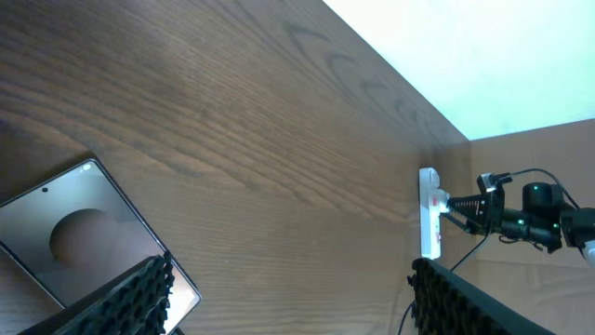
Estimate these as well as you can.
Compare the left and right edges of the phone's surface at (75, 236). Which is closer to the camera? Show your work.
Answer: Normal (right, down, forward): (0.70, -0.09, -0.70)
Result: The left edge.
